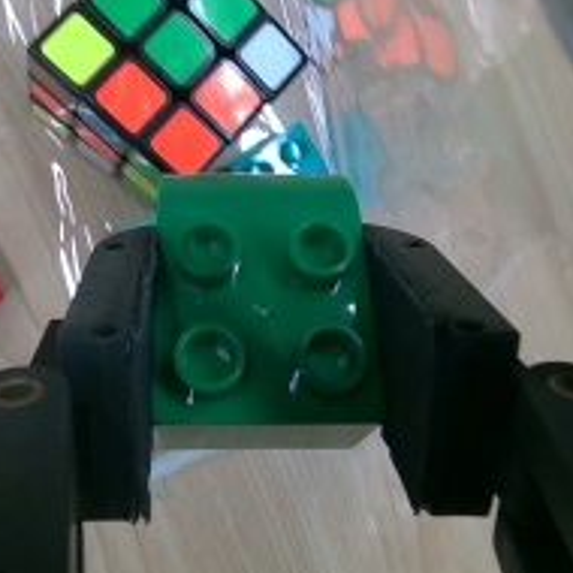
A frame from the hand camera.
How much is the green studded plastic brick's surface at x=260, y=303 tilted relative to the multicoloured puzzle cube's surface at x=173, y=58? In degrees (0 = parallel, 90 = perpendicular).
27 degrees
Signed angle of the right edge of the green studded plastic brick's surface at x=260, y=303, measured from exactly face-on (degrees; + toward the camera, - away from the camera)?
-5
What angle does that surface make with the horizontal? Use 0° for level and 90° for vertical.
28 degrees
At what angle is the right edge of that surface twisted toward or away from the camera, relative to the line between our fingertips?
0 degrees
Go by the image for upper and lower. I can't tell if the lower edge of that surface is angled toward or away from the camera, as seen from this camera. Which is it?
Toward the camera
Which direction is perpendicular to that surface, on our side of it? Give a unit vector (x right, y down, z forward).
x=0.12, y=-0.31, z=-0.94
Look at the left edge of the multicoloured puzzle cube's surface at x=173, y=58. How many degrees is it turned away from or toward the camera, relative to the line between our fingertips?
Toward the camera by 16 degrees
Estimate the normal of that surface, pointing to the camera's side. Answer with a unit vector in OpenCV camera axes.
x=0.40, y=0.06, z=-0.92
